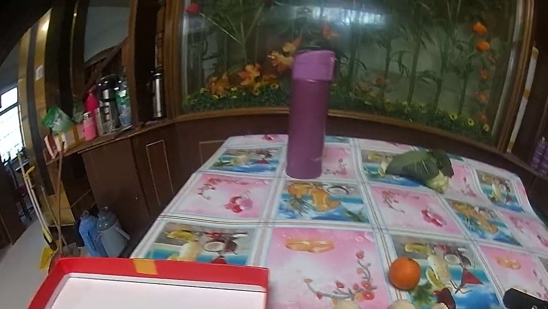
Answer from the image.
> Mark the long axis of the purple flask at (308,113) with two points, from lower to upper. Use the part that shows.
(302,178) and (315,49)
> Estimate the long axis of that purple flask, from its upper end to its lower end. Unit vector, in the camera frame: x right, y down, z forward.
(0.00, 0.94, 0.34)
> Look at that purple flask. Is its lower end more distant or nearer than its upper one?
more distant
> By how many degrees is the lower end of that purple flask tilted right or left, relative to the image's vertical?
6° left
